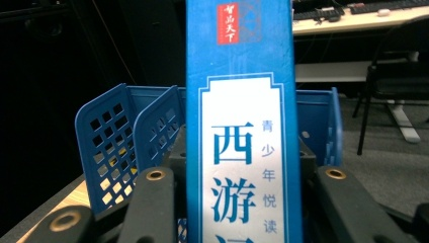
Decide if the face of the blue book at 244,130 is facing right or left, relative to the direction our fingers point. left
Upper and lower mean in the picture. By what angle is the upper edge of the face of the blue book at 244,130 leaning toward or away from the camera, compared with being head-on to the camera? 0 degrees
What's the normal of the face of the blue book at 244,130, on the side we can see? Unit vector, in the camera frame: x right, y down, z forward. (-0.17, -0.04, -0.98)
